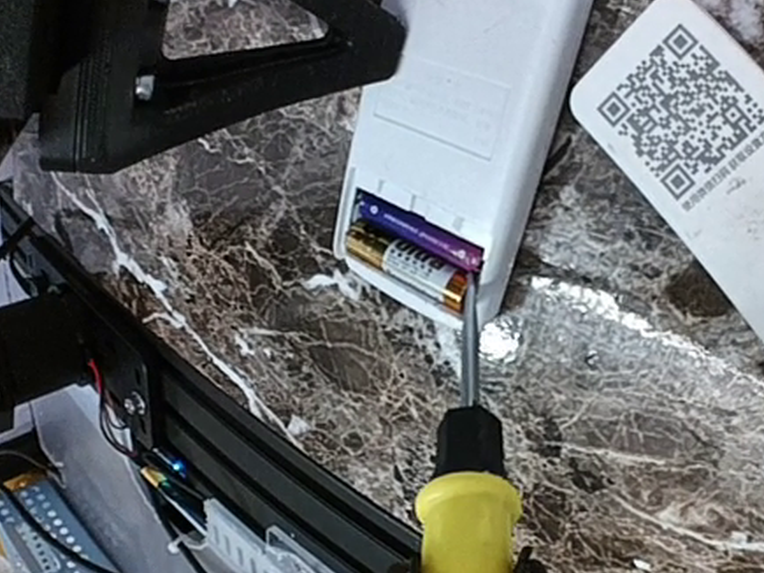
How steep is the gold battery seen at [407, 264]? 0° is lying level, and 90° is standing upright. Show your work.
Ends: right [469, 295]; left [346, 233]
Axis, left to right (right, down, forward): [0.75, 0.40, -0.52]
Up: [-0.64, 0.24, -0.73]
Result: 0°
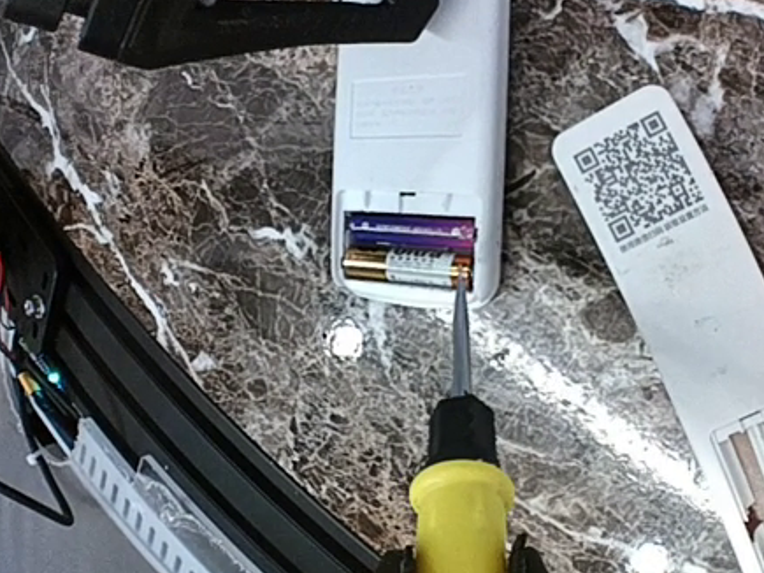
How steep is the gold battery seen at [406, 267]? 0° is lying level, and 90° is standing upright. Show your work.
Ends: right [470, 272]; left [343, 261]
Axis, left to right (right, down, forward): [0.89, 0.09, -0.45]
Up: [-0.50, 0.11, -0.86]
Result: 2°
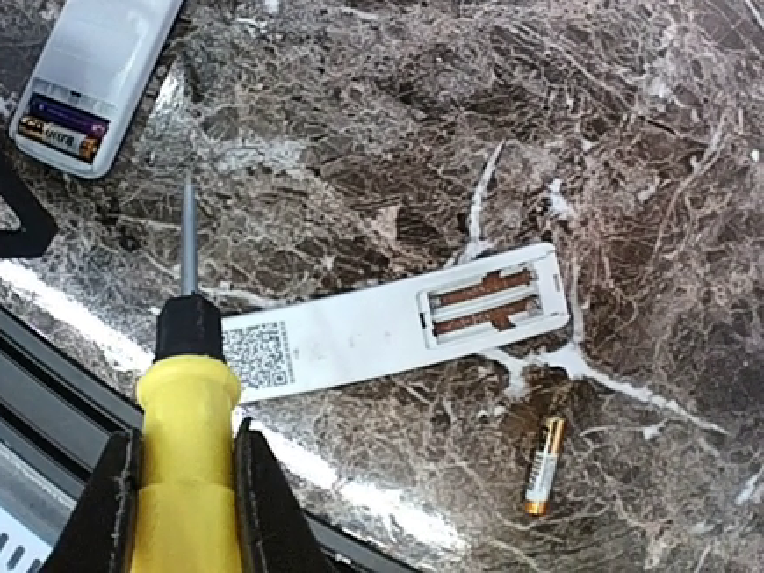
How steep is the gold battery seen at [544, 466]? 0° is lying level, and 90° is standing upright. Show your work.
Ends: lower [531, 515]; upper [555, 416]
Axis, upper to lower (right, down, forward): [-0.16, 0.99, -0.05]
Up: [0.08, 0.00, -1.00]
Result: 2°
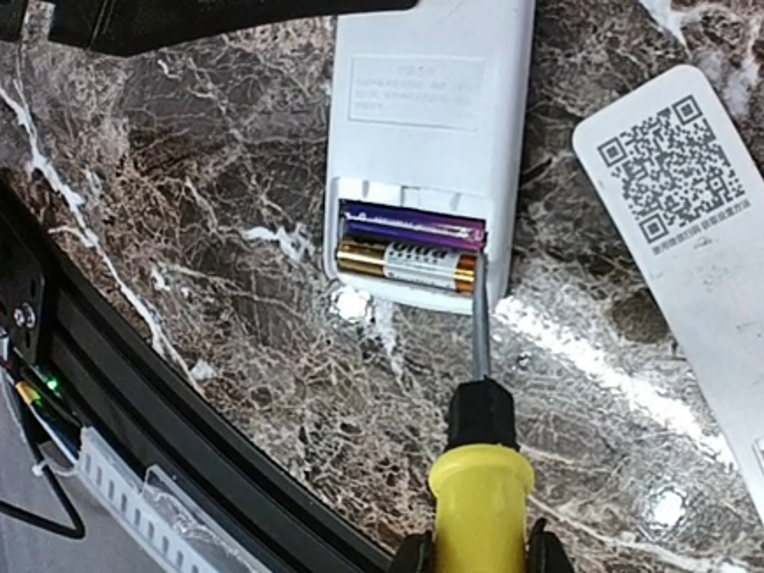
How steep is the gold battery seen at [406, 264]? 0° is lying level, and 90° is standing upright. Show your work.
Ends: right [475, 275]; left [337, 253]
Axis, left to right (right, down, forward): [0.91, 0.16, -0.39]
Up: [-0.49, 0.20, -0.85]
Result: 5°
